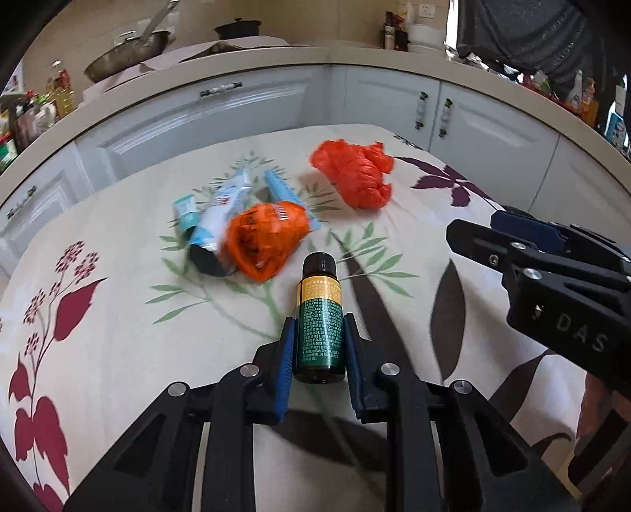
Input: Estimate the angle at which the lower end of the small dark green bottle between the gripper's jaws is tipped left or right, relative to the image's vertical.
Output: 1 degree left.
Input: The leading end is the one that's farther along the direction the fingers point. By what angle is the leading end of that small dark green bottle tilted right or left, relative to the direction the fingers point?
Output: 1 degree right.
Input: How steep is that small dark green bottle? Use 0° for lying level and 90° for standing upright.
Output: 1 degree.
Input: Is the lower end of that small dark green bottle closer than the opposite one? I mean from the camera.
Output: Yes.
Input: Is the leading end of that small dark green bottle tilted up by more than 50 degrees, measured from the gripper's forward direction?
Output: No.
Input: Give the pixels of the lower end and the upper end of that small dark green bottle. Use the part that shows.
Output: [319, 383] and [321, 252]
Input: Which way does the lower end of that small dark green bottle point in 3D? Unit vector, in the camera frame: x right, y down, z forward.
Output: x=-0.02, y=0.71, z=-0.70
